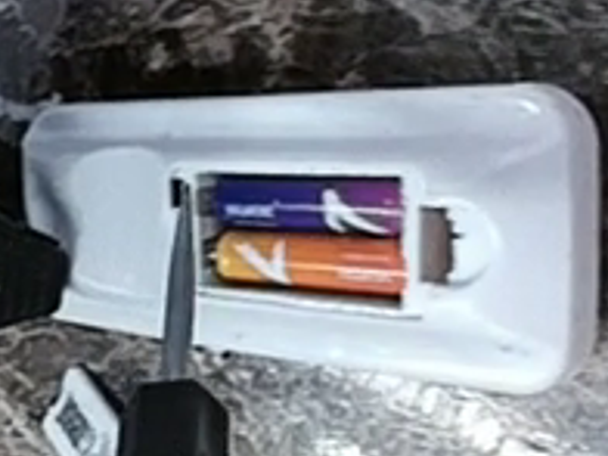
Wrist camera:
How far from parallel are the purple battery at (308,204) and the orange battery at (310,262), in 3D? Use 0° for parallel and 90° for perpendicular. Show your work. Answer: Ends: left (214,200); right (402,208)
Axis, right to left (right, down, forward): (-0.82, -0.05, 0.57)
Other ends: right (406,268); left (215,254)
Other axis, left to right: (0.80, 0.04, -0.60)
Result: 2 degrees
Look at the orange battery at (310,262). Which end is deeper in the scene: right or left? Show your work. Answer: Ends: left (215,254); right (406,268)
Axis, right to left (right, down, forward): (-0.80, -0.04, 0.60)
Result: left
